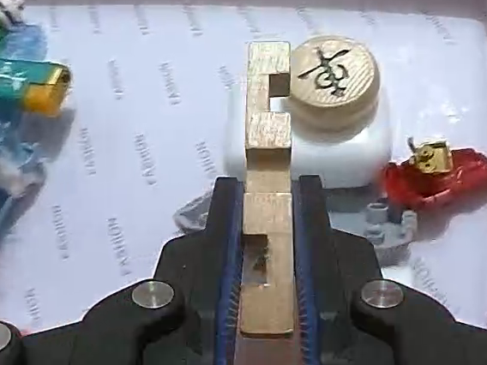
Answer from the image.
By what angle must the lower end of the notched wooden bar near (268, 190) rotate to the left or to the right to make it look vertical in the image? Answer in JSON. {"turn": "left", "degrees": 1}
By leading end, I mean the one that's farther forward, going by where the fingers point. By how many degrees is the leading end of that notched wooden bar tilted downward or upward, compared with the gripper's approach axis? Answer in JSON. {"direction": "up", "degrees": 34}
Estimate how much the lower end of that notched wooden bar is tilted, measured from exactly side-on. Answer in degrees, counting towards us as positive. 30
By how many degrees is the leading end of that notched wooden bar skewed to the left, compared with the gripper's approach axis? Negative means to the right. 1
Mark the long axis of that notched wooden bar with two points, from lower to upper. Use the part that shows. (269, 337) and (266, 42)
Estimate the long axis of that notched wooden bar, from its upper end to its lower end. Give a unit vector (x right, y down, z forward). x=-0.02, y=0.88, z=-0.47
